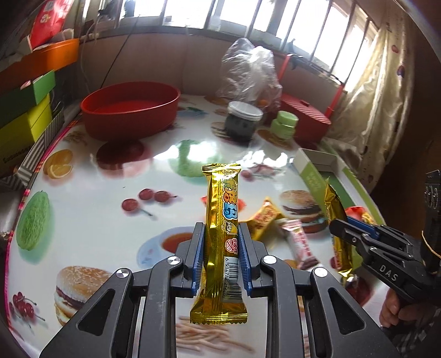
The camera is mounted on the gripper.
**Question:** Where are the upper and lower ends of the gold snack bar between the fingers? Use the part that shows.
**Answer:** (223,162) and (219,325)

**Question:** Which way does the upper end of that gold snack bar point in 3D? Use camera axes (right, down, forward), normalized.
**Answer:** (0.02, -0.78, 0.62)

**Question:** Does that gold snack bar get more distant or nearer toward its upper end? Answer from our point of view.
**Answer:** More distant

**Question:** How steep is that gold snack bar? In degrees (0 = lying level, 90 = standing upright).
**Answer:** 6 degrees

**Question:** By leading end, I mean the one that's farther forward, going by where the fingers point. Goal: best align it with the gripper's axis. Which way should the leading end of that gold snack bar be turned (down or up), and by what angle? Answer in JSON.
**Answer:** {"turn": "down", "degrees": 38}

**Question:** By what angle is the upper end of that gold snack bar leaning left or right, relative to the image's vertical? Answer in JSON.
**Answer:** {"direction": "right", "degrees": 1}

